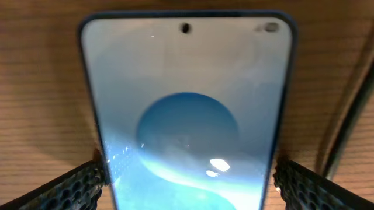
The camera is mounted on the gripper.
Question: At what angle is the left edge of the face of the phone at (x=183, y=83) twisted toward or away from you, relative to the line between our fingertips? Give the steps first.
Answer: Normal (right, down, forward): (-0.01, 0.32, -0.95)
Line between the fingertips: (1.00, 0.01, -0.01)
Result: 0°.

